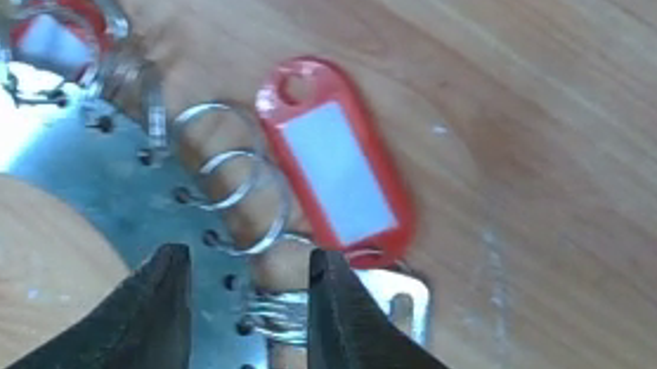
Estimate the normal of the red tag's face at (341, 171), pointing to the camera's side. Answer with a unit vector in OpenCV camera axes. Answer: x=-0.20, y=0.28, z=-0.94
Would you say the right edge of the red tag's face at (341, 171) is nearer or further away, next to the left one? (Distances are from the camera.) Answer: nearer
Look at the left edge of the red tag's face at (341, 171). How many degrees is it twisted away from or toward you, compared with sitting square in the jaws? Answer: 14° away
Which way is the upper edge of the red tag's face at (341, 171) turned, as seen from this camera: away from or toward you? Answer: toward
